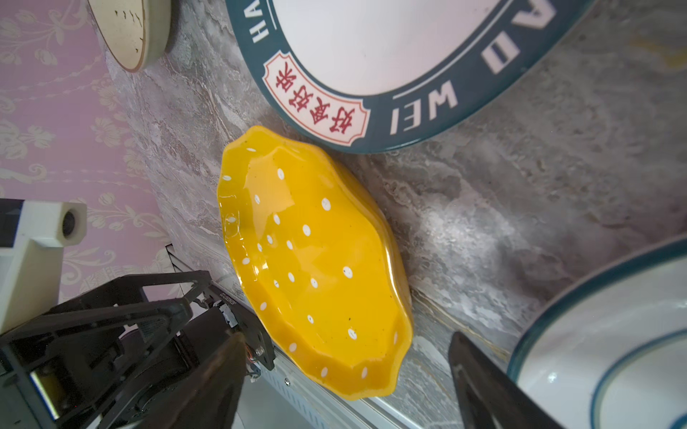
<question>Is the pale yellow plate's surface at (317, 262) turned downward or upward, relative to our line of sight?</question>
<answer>Downward</answer>
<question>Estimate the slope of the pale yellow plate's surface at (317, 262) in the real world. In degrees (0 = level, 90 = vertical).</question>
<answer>1 deg</answer>
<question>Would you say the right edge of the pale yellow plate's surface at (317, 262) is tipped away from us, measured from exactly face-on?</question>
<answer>No</answer>
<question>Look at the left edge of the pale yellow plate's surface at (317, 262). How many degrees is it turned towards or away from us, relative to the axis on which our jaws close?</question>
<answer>Away from us by 39 deg</answer>
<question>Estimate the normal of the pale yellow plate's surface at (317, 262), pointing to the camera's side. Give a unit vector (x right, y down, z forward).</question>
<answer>(-0.62, 0.34, -0.70)</answer>
